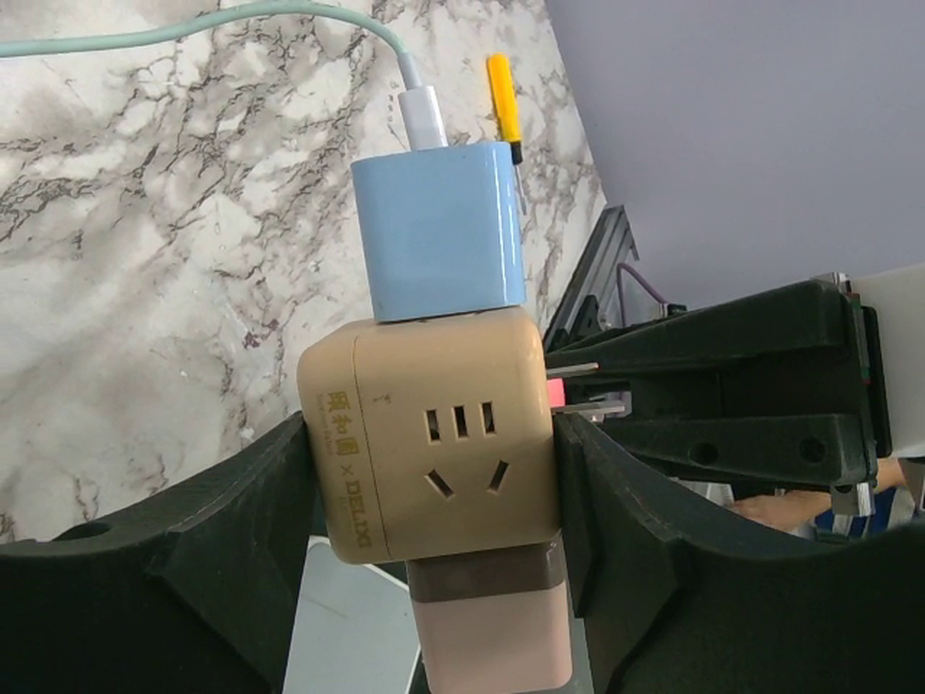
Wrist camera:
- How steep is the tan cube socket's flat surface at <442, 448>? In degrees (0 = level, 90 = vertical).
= 58 degrees
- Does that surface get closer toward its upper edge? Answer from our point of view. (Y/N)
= Y
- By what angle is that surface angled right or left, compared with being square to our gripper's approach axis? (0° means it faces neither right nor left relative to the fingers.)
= right by 1 degree
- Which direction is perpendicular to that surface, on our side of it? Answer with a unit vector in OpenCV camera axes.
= (0.01, 0.16, -0.99)
